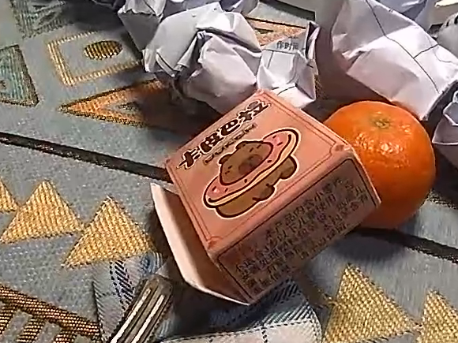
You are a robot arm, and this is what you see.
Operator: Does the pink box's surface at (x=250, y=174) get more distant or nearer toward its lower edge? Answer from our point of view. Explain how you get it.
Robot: Normal (right, down, forward): [-0.45, -0.60, -0.66]
Result: nearer
